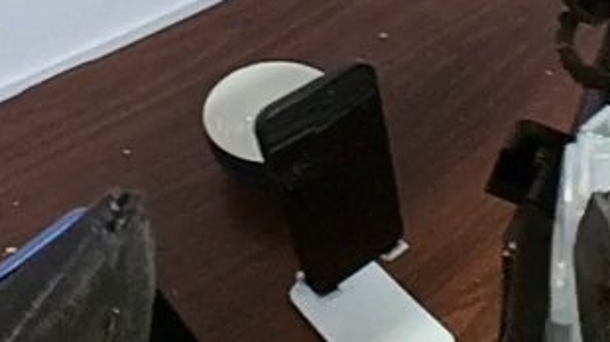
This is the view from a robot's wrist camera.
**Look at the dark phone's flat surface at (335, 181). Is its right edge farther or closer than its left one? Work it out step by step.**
Normal (right, down, forward): (0.54, 0.50, -0.68)
Result: Farther.

